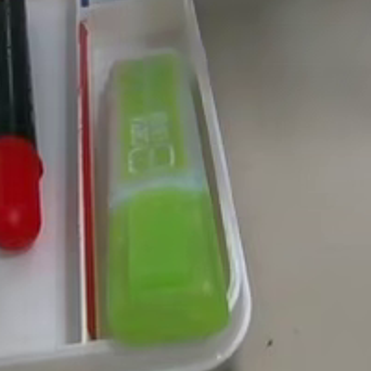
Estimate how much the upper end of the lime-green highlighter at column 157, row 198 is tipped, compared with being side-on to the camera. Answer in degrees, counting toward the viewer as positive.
-48
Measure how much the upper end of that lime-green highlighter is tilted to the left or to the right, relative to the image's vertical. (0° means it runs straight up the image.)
4 degrees to the left
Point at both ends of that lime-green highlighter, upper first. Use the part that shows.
column 147, row 54 and column 166, row 342
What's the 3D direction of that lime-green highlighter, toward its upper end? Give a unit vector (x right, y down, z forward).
(-0.07, -0.69, 0.72)
